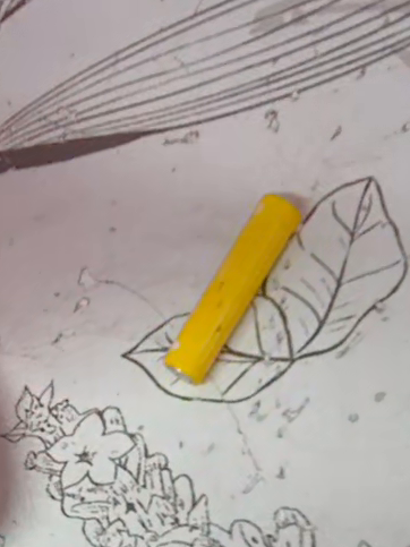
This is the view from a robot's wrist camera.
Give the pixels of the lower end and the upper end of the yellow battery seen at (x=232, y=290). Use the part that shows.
(x=180, y=374) and (x=287, y=199)
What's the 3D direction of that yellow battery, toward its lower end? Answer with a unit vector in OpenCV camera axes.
[-0.51, 0.80, -0.32]
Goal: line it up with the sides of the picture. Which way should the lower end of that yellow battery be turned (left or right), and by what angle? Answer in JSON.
{"turn": "right", "degrees": 31}
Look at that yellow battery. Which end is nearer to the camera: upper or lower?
lower
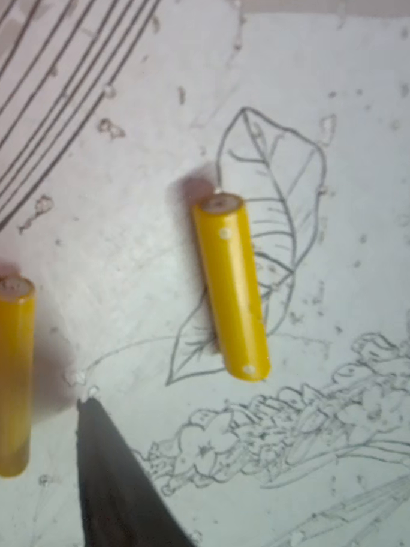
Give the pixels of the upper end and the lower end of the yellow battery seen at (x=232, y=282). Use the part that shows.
(x=215, y=193) and (x=251, y=381)
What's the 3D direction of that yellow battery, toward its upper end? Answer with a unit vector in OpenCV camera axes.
[-0.14, -0.82, -0.56]
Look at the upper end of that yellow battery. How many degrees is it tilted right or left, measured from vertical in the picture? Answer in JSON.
{"direction": "left", "degrees": 11}
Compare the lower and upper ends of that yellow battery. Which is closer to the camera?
upper
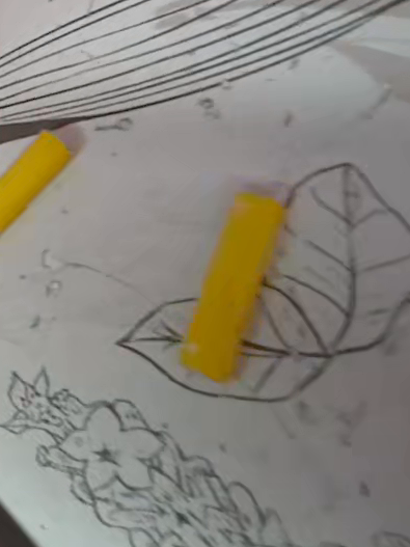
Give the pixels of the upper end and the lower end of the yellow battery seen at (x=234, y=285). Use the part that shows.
(x=263, y=194) and (x=205, y=375)
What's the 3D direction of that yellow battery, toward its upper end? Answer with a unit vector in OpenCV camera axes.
[0.32, -0.93, 0.18]
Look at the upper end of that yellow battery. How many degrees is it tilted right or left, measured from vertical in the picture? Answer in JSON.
{"direction": "right", "degrees": 18}
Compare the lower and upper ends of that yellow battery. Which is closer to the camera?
lower
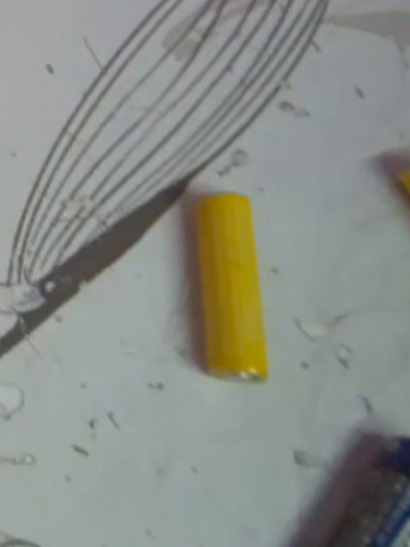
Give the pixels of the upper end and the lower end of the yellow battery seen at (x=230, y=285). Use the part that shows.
(x=222, y=193) and (x=238, y=380)
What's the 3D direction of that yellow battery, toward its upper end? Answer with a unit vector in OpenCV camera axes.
[-0.02, -0.95, 0.32]
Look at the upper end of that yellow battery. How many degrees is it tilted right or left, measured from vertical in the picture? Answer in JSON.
{"direction": "left", "degrees": 5}
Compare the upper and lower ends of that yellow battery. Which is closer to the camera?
lower
